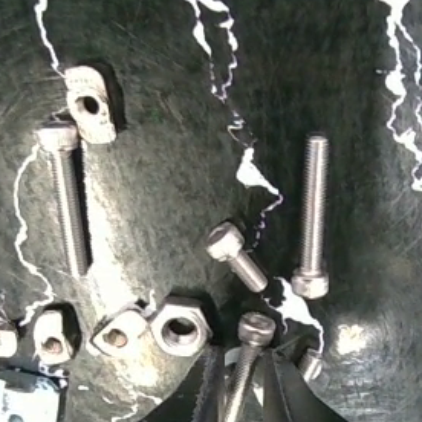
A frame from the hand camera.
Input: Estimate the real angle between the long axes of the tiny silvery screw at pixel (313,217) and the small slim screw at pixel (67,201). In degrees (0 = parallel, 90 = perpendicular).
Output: 9 degrees.
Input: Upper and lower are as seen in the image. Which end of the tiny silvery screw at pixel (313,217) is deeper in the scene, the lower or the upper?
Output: Lower.
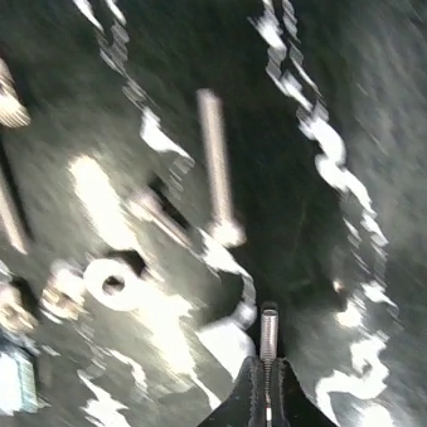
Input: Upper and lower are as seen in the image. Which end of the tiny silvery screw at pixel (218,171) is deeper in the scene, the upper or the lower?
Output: Lower.
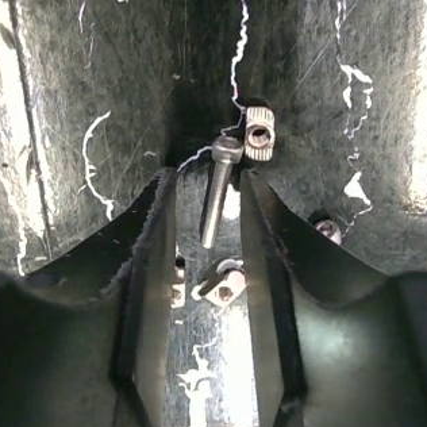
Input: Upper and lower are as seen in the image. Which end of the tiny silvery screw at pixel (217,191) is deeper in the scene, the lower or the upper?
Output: Lower.
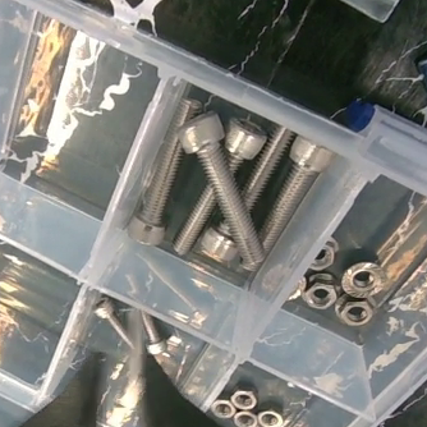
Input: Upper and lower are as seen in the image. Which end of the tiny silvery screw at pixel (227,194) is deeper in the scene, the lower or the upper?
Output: Lower.
